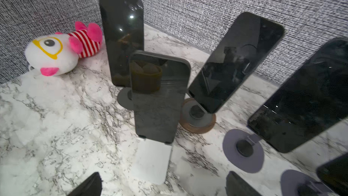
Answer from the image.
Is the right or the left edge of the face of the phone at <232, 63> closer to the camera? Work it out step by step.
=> Normal (right, down, forward): x=-0.63, y=-0.03, z=-0.78
Result: Right
